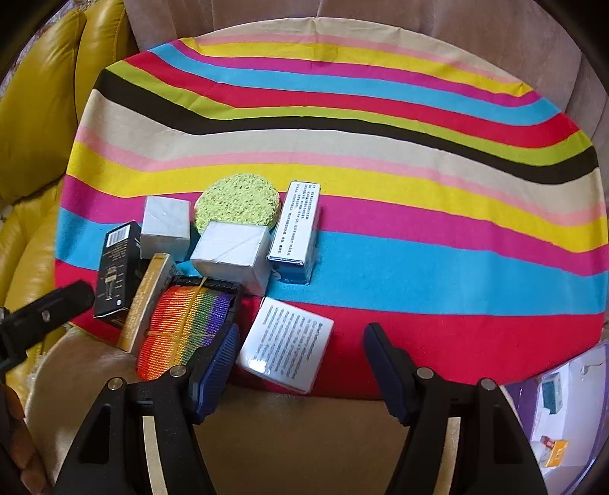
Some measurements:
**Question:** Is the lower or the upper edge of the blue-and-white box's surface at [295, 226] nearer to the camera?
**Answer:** the lower edge

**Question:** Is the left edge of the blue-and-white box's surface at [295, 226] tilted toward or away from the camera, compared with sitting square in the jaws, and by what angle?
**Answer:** 1° away from the camera

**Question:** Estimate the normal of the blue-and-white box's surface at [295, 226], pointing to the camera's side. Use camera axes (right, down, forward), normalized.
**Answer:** x=-0.01, y=-0.52, z=-0.85

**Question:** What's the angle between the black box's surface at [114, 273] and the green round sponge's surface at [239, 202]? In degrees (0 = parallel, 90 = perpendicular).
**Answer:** 1°

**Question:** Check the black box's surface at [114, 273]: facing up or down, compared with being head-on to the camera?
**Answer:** up

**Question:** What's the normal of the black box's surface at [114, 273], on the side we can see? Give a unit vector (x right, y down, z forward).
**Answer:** x=-0.04, y=-0.53, z=-0.85

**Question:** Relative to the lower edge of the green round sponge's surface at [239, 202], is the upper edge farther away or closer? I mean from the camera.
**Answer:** farther away

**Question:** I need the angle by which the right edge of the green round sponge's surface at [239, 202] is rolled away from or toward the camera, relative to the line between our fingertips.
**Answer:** 3° toward the camera

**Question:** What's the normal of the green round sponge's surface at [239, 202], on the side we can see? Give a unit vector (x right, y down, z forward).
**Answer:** x=-0.03, y=-0.52, z=-0.86

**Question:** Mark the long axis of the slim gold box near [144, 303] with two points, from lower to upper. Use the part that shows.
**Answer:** [125, 355] and [166, 254]

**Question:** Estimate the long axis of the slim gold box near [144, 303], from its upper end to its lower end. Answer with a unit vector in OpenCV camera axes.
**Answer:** x=-0.12, y=0.77, z=-0.62

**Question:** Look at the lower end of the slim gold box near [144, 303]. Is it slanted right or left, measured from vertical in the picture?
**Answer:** left

